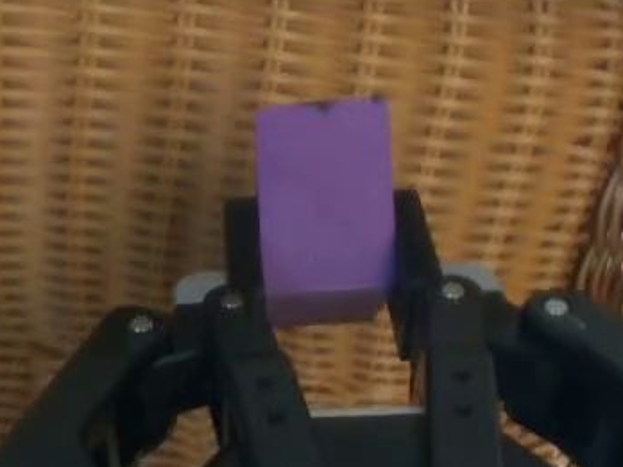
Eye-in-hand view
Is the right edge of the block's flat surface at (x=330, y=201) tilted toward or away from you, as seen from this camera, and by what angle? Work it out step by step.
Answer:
Normal (right, down, forward): (0.08, -0.22, -0.97)
Result: Away from me by 6°.
